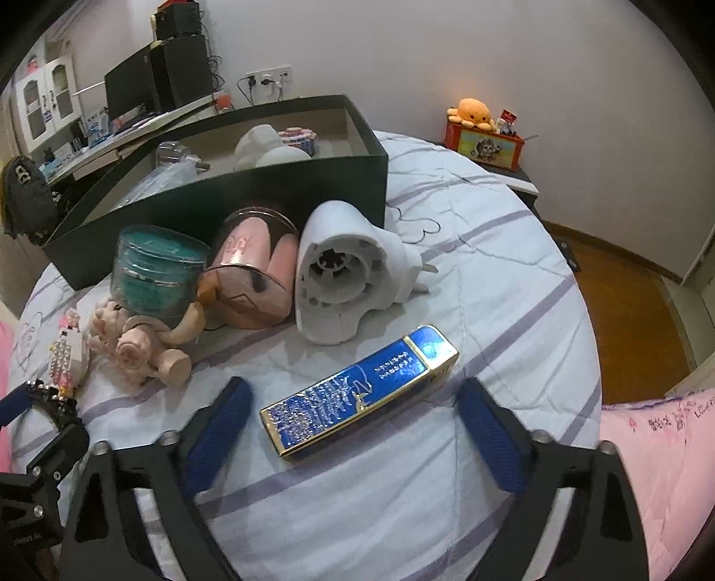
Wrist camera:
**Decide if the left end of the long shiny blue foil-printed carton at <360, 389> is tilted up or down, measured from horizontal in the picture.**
down

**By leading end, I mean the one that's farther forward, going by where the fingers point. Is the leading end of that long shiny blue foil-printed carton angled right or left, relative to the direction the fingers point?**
right

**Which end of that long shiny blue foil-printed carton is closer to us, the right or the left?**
the left end

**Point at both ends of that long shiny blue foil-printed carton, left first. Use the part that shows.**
<268, 434> and <449, 337>

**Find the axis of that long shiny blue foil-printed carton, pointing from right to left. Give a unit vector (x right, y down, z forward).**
x=-0.87, y=0.38, z=-0.32

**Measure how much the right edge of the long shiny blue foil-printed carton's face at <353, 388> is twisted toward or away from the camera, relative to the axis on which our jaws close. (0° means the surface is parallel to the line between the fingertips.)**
2 degrees toward the camera

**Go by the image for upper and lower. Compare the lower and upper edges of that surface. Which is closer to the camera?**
the lower edge

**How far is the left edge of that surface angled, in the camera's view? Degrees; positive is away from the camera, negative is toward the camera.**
2

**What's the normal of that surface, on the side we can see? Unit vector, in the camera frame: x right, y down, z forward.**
x=-0.02, y=-0.66, z=-0.75

